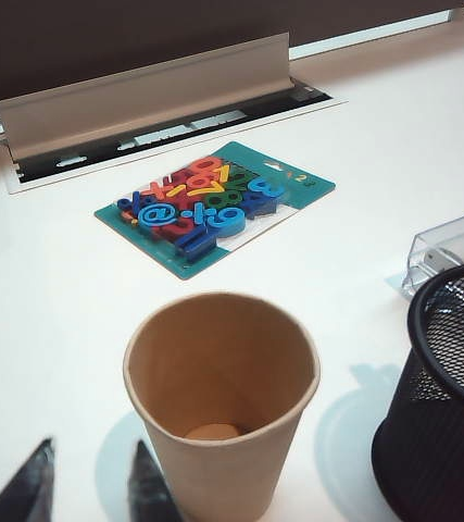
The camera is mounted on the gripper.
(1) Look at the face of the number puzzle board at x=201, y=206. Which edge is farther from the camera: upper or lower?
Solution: the upper edge
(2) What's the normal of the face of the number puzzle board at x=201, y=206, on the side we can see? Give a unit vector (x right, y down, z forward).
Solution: [0.00, -0.76, -0.65]
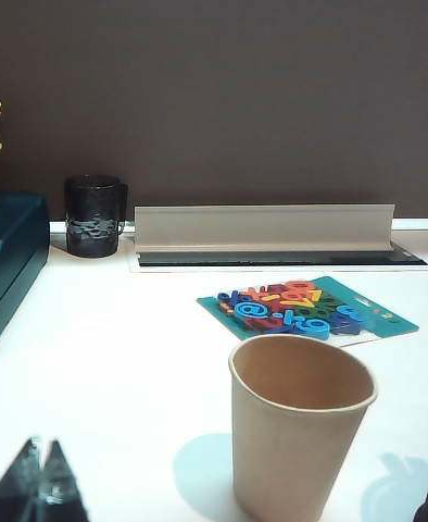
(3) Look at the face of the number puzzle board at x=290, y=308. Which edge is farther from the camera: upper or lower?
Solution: the upper edge
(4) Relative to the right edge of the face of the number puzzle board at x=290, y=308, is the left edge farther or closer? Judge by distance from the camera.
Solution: closer
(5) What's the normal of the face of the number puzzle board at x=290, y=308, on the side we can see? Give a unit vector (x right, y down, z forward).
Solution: [0.08, -0.92, -0.37]
